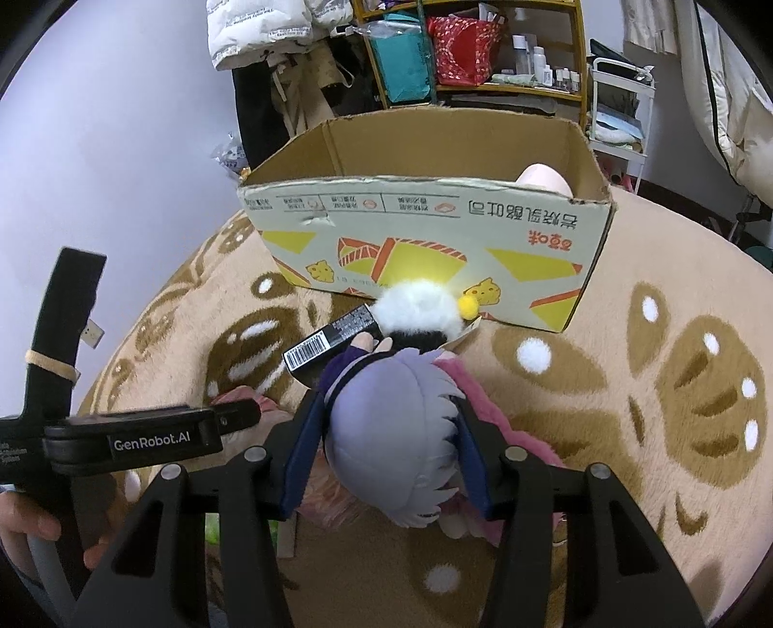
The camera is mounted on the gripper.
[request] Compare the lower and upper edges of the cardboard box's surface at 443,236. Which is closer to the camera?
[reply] the upper edge
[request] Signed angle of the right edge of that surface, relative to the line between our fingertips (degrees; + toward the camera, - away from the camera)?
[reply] 20
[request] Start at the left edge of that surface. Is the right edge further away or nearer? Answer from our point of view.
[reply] nearer
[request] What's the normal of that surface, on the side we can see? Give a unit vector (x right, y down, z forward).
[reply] (-0.34, 0.81, -0.48)
